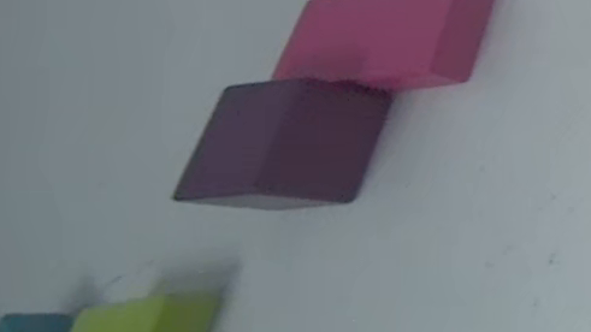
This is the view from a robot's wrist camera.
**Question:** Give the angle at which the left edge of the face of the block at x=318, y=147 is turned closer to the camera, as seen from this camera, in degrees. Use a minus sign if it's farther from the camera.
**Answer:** 21

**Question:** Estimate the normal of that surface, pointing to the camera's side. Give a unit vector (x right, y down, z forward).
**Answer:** x=0.35, y=-0.08, z=-0.93

